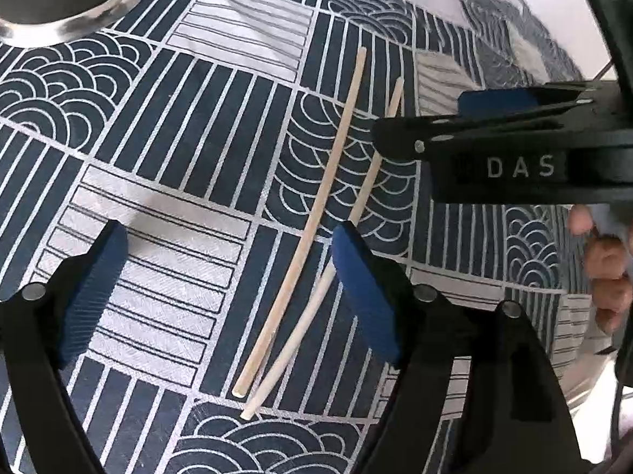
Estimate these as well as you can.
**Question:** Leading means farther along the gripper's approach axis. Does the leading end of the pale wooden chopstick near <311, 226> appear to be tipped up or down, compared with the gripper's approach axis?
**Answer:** up

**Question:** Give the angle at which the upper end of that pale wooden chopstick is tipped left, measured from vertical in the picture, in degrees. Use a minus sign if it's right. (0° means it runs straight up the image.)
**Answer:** -20

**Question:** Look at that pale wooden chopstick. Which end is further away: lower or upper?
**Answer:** the upper end

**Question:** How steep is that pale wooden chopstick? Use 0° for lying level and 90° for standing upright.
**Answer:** 1 degree

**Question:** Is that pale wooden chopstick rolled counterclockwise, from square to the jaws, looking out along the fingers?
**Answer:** no

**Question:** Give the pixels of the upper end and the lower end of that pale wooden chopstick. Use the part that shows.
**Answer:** <364, 47> and <235, 396>

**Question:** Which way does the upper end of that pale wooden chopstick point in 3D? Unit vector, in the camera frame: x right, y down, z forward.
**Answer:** [0.31, -0.89, 0.33]

